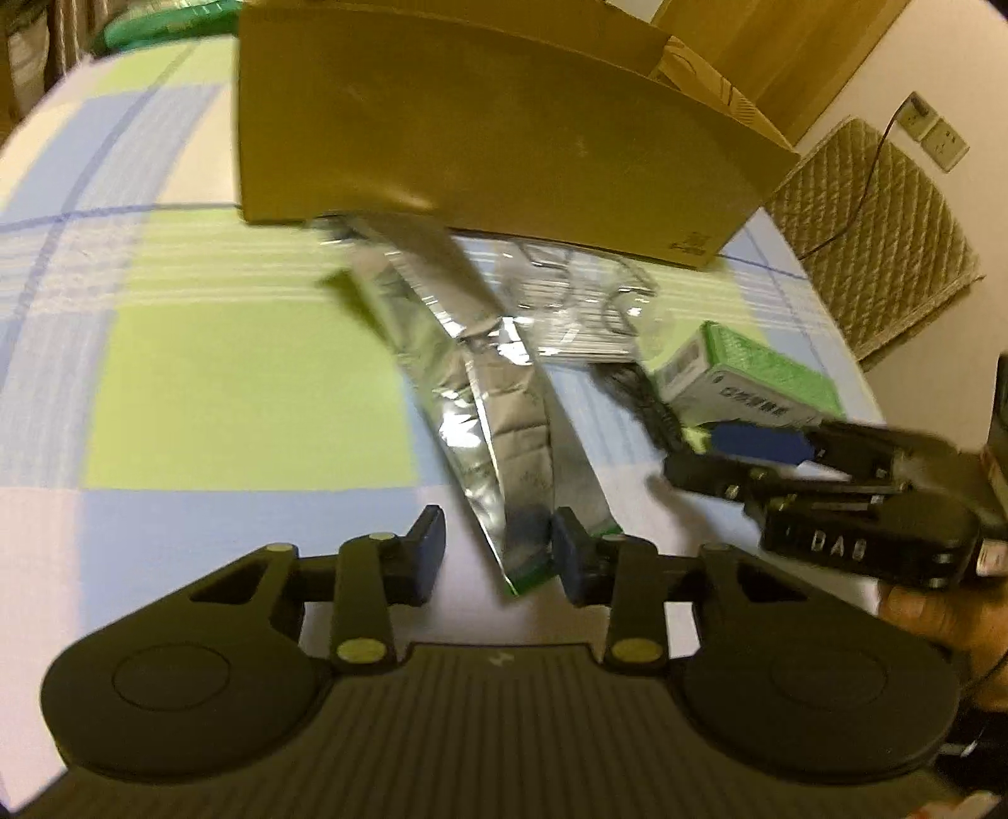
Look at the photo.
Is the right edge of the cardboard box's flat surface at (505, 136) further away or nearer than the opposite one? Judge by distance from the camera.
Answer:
Further away
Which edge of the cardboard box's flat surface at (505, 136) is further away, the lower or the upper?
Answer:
The lower edge
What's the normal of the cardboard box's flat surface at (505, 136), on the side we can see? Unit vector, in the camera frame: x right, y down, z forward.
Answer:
x=0.20, y=0.91, z=-0.37
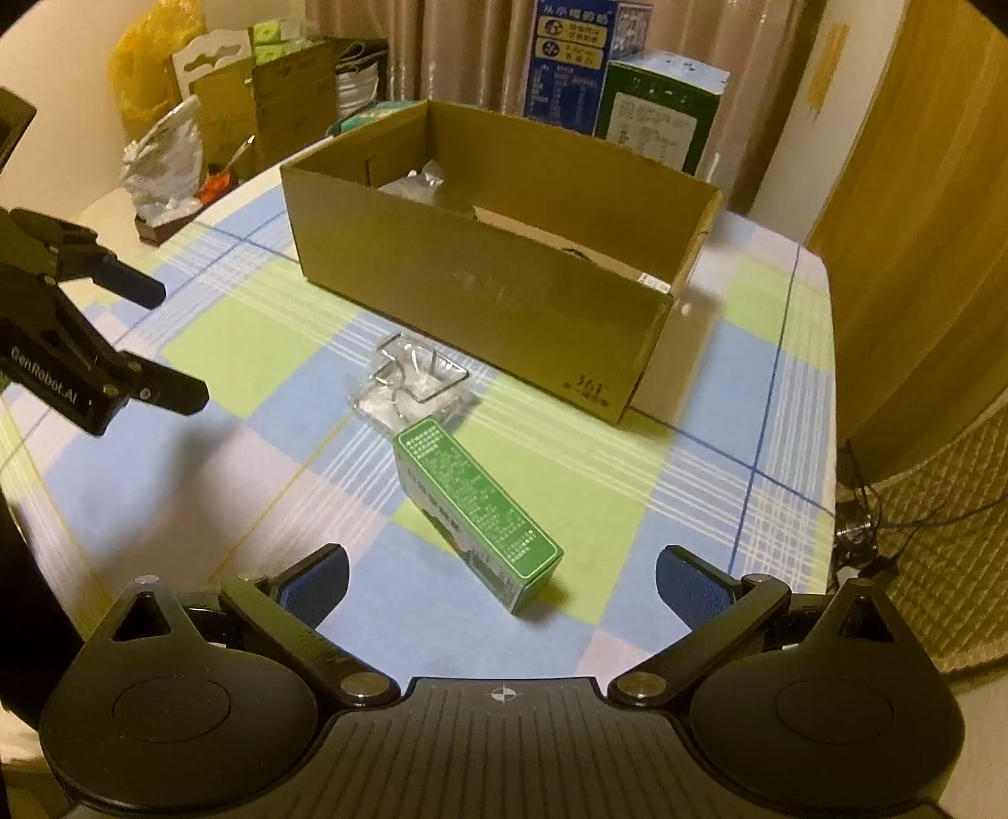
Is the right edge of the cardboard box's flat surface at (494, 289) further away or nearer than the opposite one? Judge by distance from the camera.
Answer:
Nearer
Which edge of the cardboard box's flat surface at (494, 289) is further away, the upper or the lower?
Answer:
The lower edge
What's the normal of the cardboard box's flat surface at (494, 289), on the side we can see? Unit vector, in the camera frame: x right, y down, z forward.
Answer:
x=-0.49, y=0.68, z=-0.54
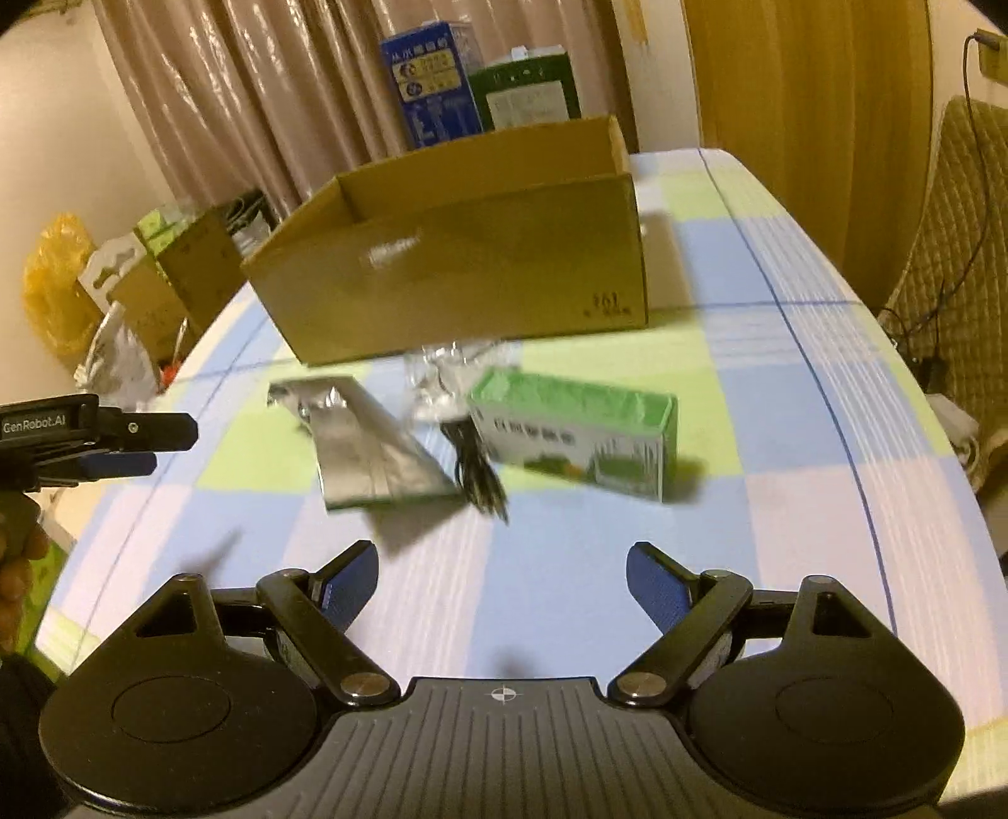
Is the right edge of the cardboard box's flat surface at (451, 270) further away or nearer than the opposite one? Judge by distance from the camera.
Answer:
Nearer
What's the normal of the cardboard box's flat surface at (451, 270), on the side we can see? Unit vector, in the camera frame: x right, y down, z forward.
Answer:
x=-0.14, y=0.74, z=-0.66
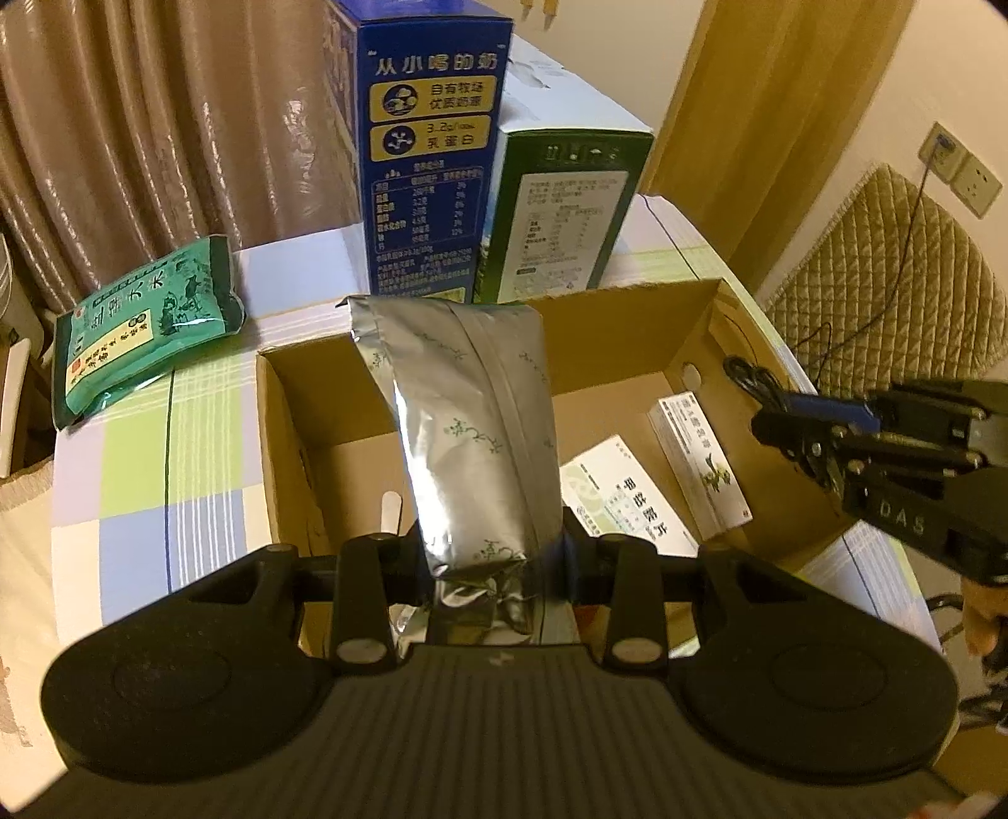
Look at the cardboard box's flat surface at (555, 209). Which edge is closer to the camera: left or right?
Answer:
The left edge
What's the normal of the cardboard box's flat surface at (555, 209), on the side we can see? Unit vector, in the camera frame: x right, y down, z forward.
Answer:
x=0.36, y=0.82, z=-0.44
